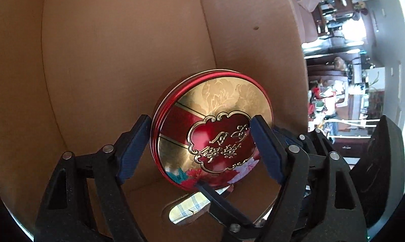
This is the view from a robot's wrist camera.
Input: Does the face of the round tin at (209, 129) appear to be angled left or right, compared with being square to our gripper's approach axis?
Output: right
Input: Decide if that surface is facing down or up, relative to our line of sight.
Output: down
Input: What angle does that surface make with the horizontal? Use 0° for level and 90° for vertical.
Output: 16 degrees
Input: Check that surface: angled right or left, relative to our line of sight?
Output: right
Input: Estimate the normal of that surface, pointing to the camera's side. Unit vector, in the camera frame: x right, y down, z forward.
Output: [0.34, 0.30, -0.89]
